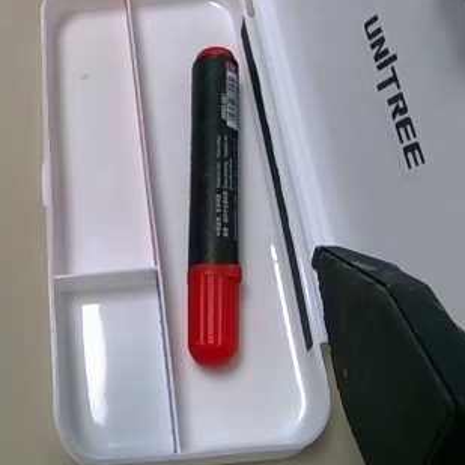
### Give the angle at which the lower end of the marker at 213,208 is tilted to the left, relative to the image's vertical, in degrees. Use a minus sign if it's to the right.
0

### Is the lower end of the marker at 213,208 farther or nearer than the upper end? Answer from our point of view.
Nearer

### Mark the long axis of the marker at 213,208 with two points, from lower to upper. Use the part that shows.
212,366 and 214,47

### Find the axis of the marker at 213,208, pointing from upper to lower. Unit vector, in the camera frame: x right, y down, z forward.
[0.01, 0.92, -0.39]

